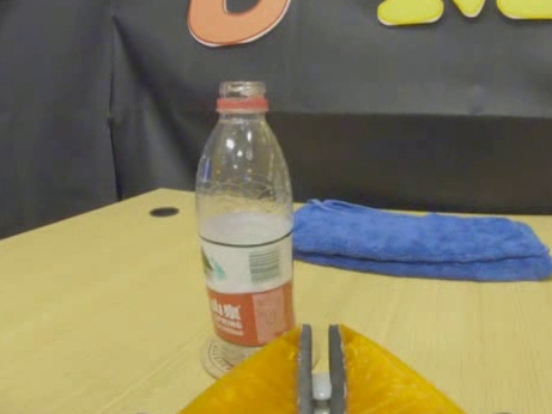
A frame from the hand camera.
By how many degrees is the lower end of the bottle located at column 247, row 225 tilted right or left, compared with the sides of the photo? Right by 4°.
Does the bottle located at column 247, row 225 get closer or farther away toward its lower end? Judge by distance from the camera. Farther away.
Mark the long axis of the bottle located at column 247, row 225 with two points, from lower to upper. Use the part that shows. column 263, row 367 and column 241, row 81
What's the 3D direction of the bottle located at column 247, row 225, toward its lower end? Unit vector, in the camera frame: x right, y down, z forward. (0.04, 0.98, 0.18)
